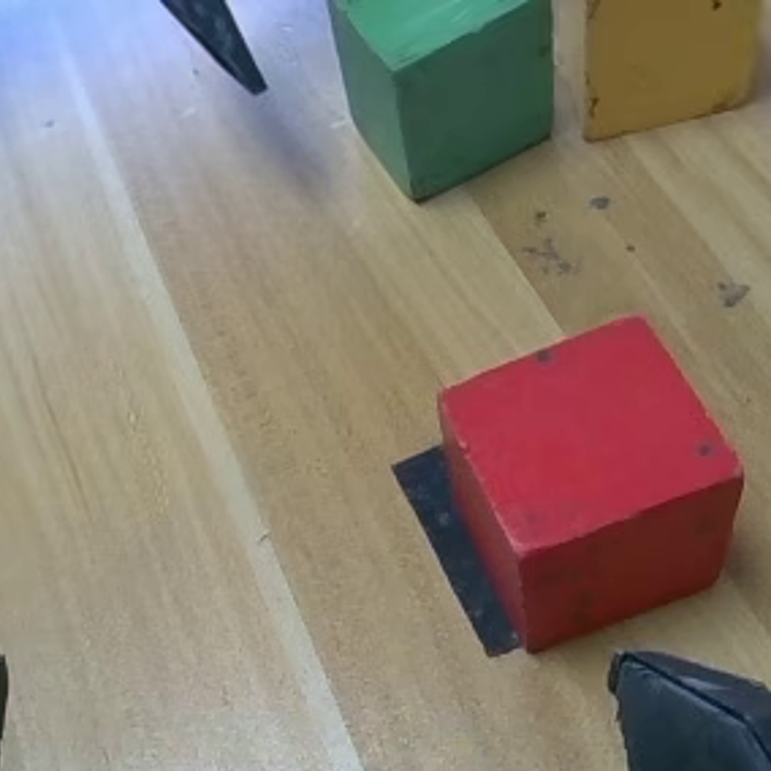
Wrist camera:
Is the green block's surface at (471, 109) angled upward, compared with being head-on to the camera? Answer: No
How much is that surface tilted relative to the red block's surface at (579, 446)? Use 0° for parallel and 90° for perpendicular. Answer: 88 deg
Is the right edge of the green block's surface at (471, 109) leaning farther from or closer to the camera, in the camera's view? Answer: Farther
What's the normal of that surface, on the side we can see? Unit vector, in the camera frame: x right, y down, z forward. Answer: x=0.41, y=0.65, z=-0.64
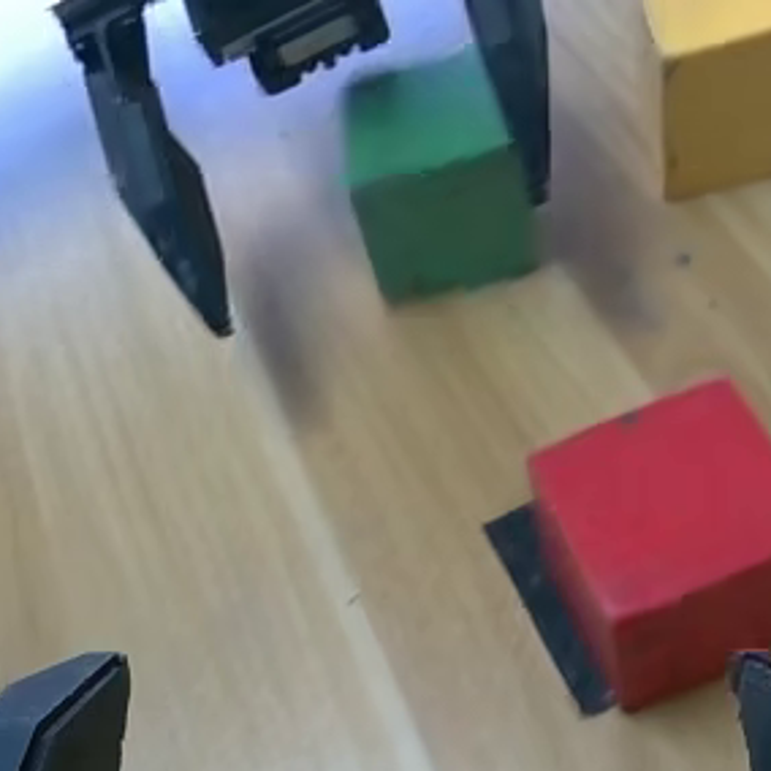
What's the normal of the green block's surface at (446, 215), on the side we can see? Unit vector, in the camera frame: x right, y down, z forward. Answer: x=0.10, y=0.73, z=-0.68
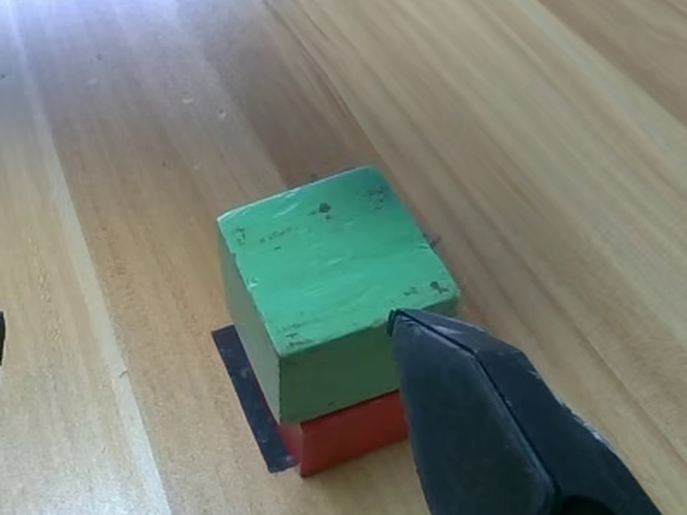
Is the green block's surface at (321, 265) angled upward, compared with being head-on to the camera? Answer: Yes
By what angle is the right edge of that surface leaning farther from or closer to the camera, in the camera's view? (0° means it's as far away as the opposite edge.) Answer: 2 deg farther
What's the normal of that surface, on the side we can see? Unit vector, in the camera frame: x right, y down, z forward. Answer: x=0.05, y=-0.60, z=-0.80
